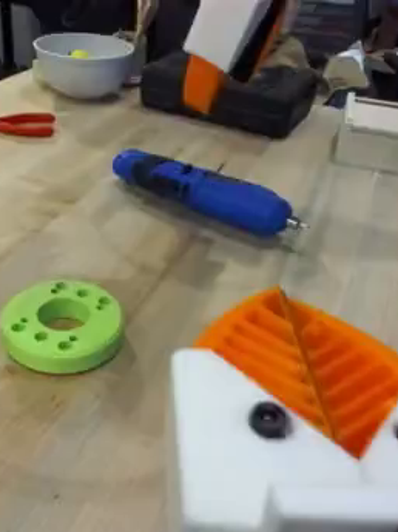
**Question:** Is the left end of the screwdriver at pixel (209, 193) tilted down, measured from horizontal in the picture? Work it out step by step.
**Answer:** Ends: left (114, 157); right (306, 229)
Result: No.

